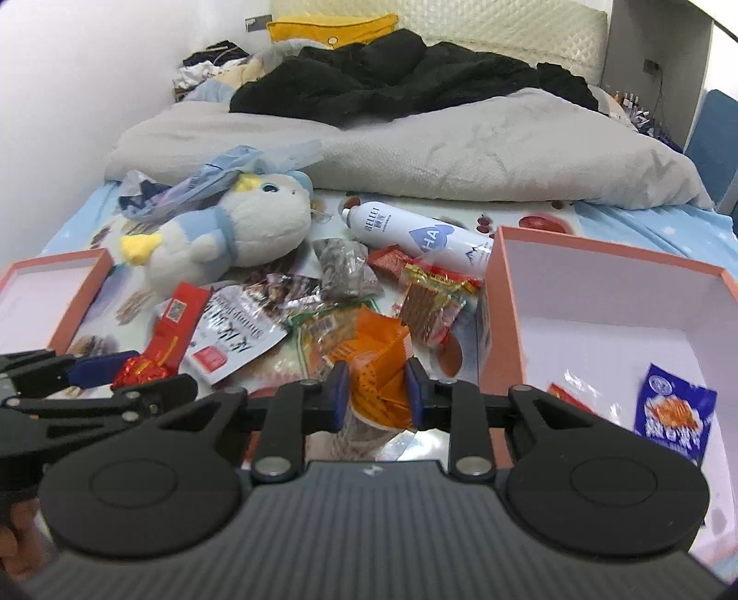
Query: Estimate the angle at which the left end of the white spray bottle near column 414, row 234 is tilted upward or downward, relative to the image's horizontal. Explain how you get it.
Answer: Ends: left column 337, row 211; right column 490, row 260
Result: Up by 18 degrees
